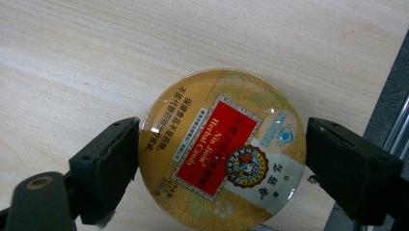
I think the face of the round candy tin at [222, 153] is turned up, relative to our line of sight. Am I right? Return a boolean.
false
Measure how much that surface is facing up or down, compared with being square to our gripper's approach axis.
up by 13 degrees
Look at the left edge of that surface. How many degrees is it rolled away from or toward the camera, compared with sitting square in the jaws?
toward by 1 degree
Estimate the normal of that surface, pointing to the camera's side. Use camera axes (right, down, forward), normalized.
(0.02, 0.09, -1.00)
